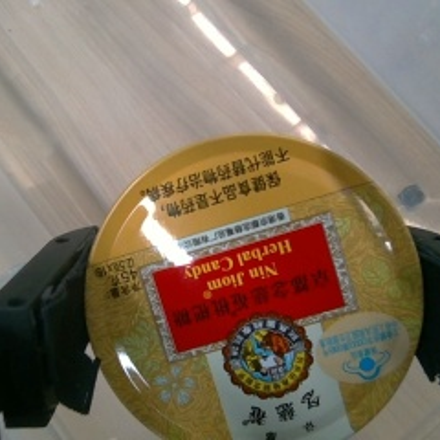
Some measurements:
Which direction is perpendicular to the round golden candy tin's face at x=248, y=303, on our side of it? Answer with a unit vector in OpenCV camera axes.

x=0.01, y=0.02, z=-1.00

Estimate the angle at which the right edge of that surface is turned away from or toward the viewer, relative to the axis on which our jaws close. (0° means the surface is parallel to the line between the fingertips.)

Toward by 1°

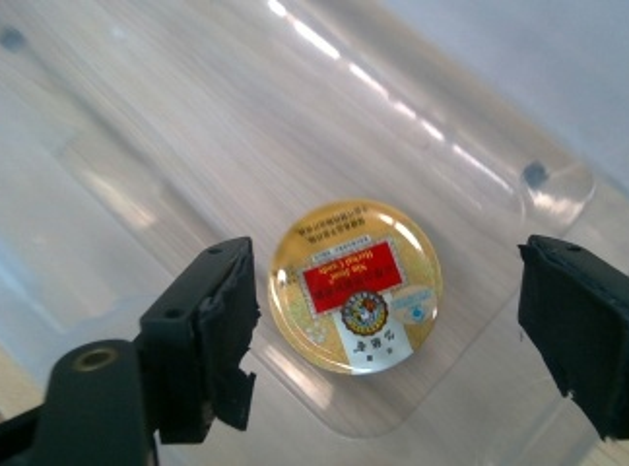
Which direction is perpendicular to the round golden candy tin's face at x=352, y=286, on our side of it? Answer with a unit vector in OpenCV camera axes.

x=-0.17, y=-0.14, z=-0.97

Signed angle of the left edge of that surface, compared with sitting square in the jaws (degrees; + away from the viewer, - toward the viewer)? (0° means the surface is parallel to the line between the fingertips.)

5

